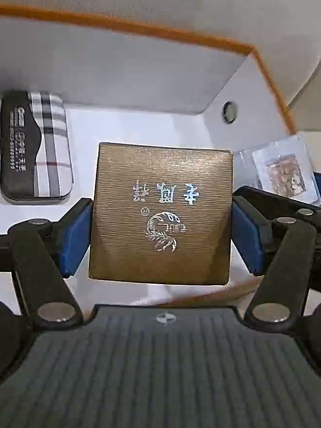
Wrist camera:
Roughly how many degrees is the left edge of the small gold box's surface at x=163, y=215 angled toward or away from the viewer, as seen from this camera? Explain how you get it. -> Normal (right, down, forward): (0.05, 0.02, -1.00)
Result: 3 degrees toward
